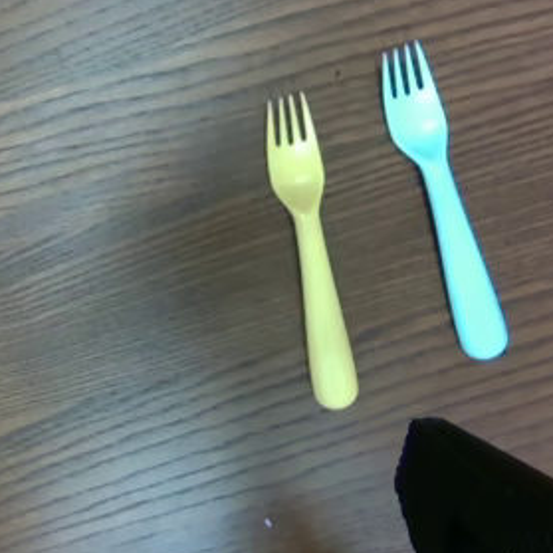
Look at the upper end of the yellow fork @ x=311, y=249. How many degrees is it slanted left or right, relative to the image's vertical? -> 11 degrees left
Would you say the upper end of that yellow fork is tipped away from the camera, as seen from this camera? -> no
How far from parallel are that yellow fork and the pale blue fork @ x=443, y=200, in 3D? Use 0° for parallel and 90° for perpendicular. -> 8 degrees
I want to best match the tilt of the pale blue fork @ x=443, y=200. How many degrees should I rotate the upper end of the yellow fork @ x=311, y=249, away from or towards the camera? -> turn it 2 degrees towards the camera
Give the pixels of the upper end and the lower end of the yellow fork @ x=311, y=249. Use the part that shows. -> x=282, y=97 and x=341, y=409
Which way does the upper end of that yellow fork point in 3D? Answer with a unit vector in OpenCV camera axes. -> [-0.17, -0.96, -0.24]
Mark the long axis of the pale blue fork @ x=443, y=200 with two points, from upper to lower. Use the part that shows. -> x=395, y=49 and x=493, y=359
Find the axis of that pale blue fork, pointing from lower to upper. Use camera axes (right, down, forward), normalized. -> [-0.30, -0.92, -0.26]
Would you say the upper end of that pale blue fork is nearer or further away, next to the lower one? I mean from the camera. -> nearer
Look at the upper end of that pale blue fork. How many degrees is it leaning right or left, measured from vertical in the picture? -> 18 degrees left
